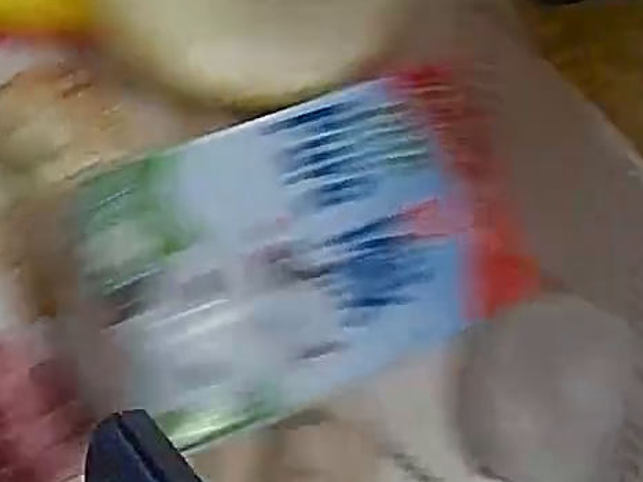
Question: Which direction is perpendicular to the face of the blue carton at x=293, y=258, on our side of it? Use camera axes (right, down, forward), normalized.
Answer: (0.46, -0.23, -0.86)

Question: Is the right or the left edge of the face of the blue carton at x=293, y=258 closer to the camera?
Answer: Left.

